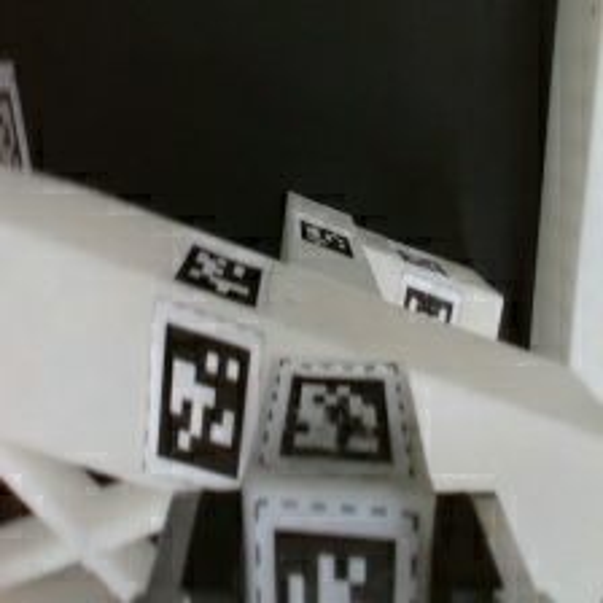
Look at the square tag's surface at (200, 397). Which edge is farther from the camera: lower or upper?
Lower.
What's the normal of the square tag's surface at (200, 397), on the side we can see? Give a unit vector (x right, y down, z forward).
(0.02, 0.29, -0.96)
